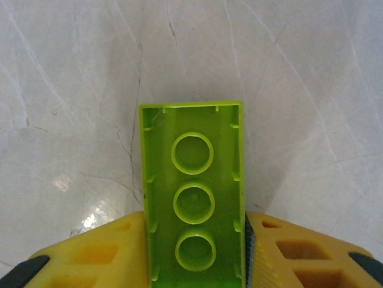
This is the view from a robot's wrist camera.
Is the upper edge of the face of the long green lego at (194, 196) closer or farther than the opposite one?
Closer

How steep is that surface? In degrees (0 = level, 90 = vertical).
1 degree

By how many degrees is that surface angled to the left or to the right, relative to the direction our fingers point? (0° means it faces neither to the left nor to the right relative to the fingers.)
Left by 1 degree

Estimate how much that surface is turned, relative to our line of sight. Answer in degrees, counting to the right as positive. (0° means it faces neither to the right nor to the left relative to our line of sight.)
-2

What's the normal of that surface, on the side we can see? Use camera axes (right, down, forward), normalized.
[-0.04, 0.13, -0.99]

